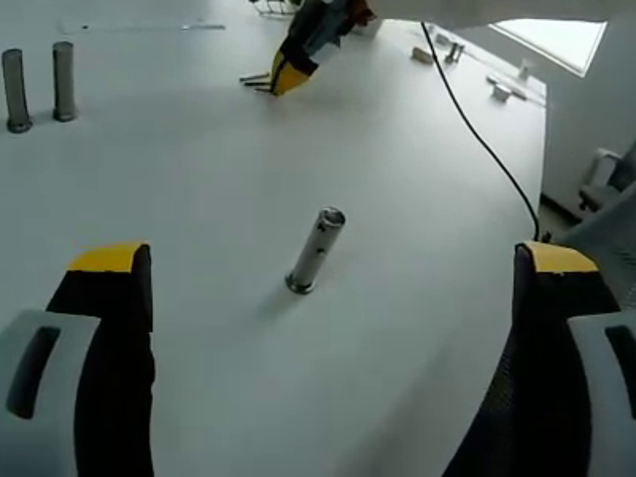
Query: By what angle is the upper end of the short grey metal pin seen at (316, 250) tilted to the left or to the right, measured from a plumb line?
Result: 0 degrees.
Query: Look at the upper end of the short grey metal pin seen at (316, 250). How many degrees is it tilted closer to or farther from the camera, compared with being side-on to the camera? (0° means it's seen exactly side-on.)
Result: Closer to the camera by 49 degrees.
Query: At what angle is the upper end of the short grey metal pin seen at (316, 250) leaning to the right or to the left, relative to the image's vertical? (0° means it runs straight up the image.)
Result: To the right by 27 degrees.
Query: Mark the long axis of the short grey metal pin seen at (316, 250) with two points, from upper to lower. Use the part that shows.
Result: (336, 209) and (295, 291)
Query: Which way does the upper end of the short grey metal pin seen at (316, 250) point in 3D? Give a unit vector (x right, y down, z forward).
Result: (0.30, -0.64, -0.71)
